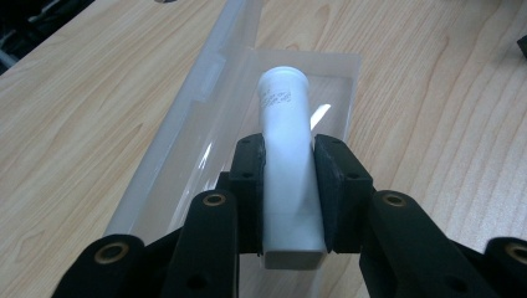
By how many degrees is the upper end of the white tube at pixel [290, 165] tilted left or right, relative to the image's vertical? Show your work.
Ends: upper [285, 66]; lower [295, 270]
Result: 3 deg left.
